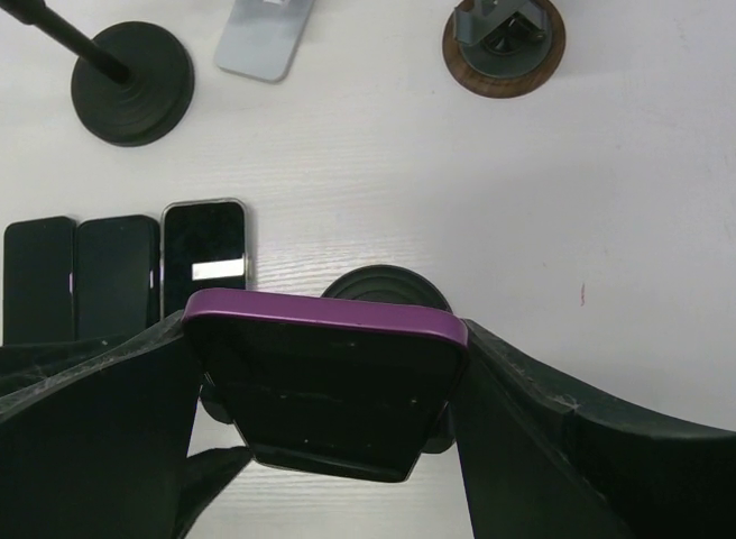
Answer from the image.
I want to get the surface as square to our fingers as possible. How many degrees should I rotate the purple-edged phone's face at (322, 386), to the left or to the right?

Turn it 7° to the right.

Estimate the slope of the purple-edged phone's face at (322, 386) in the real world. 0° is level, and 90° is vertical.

57°.

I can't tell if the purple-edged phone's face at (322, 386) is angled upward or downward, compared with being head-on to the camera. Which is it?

Downward.

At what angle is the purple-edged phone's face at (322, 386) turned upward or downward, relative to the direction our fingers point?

1° downward.

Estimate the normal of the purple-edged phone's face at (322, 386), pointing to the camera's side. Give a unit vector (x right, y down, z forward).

(-0.07, 0.78, -0.63)

